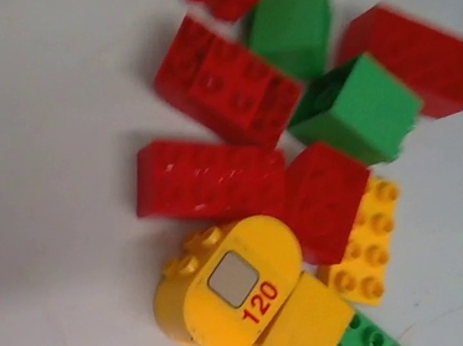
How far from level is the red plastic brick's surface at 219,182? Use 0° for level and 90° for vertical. 1 degree
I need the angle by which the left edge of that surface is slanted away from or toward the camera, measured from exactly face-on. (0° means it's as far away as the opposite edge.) Toward by 30 degrees
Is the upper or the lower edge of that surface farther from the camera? Upper
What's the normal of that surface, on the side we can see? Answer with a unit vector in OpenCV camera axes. (0.51, -0.21, -0.83)
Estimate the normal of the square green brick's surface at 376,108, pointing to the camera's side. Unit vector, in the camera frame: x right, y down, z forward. (0.51, -0.18, -0.84)
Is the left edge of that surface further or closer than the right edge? Closer
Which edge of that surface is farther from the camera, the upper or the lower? Upper
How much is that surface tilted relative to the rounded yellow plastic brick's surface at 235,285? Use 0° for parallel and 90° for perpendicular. 1 degree
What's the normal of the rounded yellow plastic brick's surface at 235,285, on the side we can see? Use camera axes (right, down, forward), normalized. (0.50, -0.19, -0.85)
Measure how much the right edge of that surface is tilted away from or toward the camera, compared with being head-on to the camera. Away by 31 degrees
